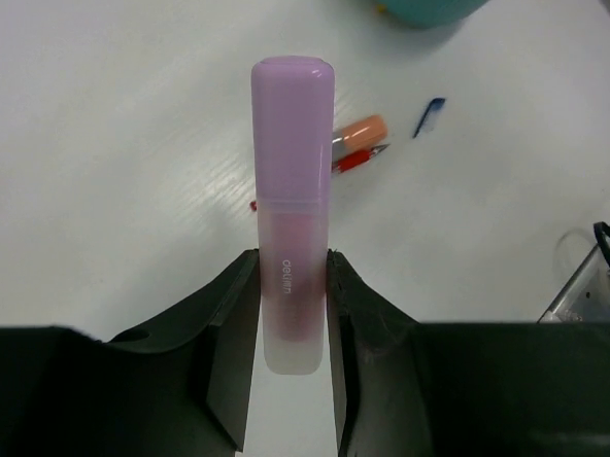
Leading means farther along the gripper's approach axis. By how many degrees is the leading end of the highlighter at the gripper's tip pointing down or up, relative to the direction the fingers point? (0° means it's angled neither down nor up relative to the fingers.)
Up by 66 degrees.
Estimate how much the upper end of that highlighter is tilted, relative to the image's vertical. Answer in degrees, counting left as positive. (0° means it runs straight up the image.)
-1
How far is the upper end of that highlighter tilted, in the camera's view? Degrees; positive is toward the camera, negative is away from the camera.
30
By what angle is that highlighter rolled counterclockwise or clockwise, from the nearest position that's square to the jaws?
Clockwise by 3 degrees.
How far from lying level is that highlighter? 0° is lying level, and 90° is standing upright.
29 degrees.
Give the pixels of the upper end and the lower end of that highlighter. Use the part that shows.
column 295, row 56 and column 290, row 374
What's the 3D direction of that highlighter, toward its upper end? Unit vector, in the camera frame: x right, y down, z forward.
(0.03, -0.88, -0.47)
